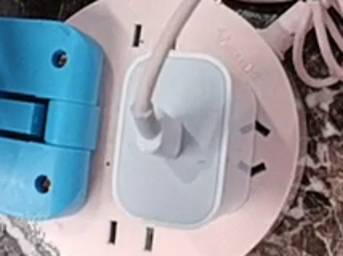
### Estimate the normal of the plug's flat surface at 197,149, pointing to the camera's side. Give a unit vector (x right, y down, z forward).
x=-0.28, y=-0.06, z=-0.96

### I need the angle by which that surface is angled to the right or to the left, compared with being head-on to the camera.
Left by 13 degrees

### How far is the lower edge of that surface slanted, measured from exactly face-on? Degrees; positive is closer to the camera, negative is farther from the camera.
1

